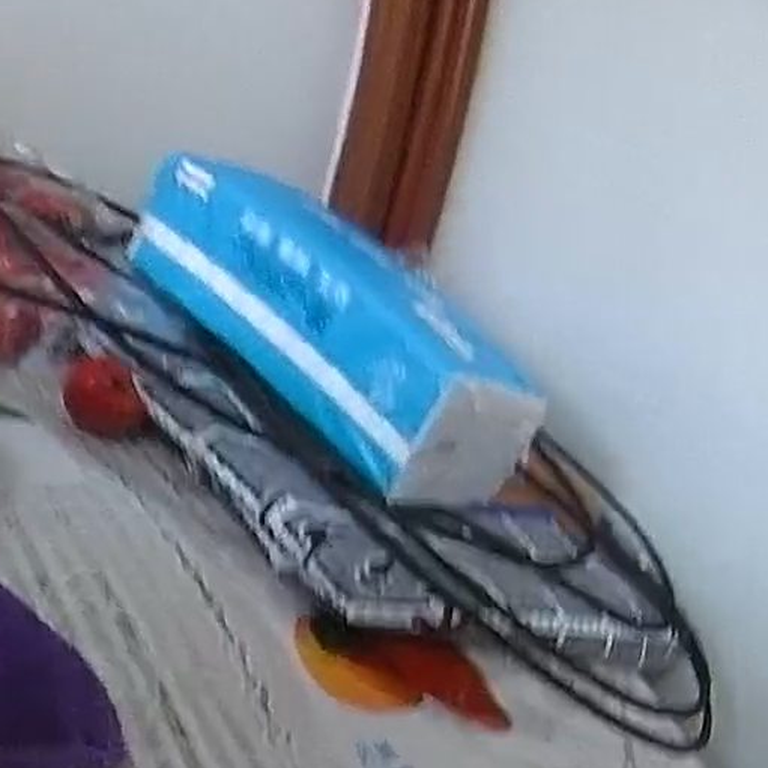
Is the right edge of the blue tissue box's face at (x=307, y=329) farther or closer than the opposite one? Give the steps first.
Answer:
Normal (right, down, forward): x=-0.53, y=-0.05, z=-0.84
Result: closer
